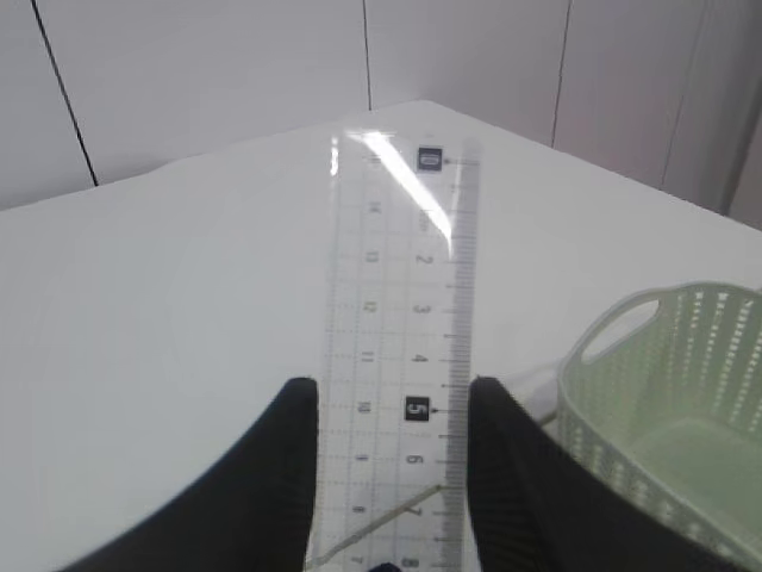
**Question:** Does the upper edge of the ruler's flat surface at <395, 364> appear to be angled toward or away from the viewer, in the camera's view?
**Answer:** toward

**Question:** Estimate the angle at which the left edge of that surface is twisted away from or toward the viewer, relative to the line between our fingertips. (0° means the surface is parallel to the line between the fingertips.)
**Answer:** 1 degree away

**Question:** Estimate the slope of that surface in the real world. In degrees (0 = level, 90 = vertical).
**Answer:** 61 degrees

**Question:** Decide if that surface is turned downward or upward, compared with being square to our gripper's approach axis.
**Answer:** up

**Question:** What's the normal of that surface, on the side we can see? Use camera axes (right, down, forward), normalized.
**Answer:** [-0.01, 0.10, -0.99]

